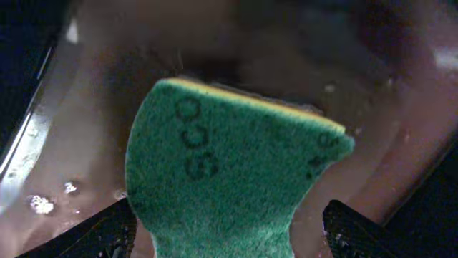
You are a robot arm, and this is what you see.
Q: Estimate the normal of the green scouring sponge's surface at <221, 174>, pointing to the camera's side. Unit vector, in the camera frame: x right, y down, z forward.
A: (-0.04, 0.36, -0.93)
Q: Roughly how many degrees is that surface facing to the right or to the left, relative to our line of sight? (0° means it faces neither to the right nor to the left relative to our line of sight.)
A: Left by 4°
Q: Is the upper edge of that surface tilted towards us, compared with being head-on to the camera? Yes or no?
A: Yes
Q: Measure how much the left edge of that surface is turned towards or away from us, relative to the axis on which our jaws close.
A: Away by 2°
